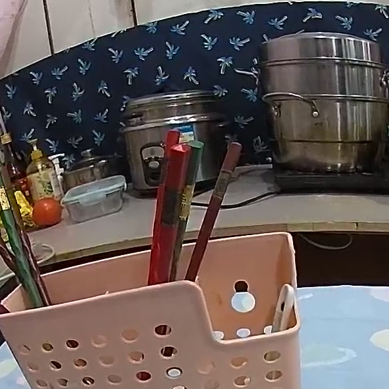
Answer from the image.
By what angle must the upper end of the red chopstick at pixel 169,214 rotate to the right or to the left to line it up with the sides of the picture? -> turn it 10 degrees left
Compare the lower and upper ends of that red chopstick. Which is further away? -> lower
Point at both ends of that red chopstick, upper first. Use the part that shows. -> 182,144 and 158,286
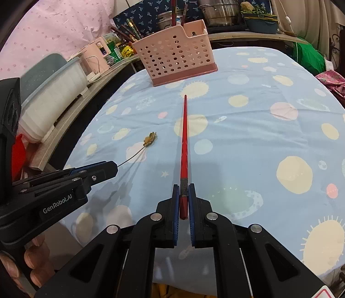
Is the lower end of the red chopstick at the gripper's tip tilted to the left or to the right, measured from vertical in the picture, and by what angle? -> 1 degree left
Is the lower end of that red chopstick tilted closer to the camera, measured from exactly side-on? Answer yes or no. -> yes
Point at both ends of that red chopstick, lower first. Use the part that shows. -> 183,219 and 185,95
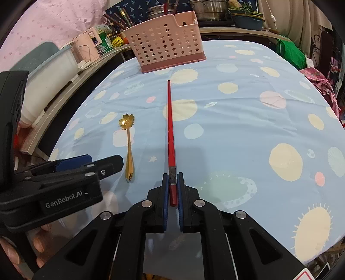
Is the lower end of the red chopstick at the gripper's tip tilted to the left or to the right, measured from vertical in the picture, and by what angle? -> 2 degrees right
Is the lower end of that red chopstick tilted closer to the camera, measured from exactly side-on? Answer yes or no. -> yes
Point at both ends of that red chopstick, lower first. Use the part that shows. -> 174,206 and 168,80
